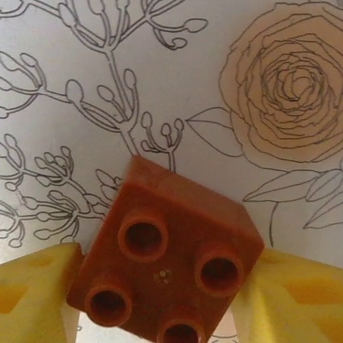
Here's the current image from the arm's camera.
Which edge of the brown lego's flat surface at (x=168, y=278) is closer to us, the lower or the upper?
the upper edge
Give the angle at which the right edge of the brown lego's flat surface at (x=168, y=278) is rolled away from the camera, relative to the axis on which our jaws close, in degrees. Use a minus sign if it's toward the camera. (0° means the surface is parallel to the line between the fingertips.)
-1
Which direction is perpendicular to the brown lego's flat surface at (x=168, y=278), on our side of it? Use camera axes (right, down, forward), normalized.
x=0.03, y=0.33, z=-0.94
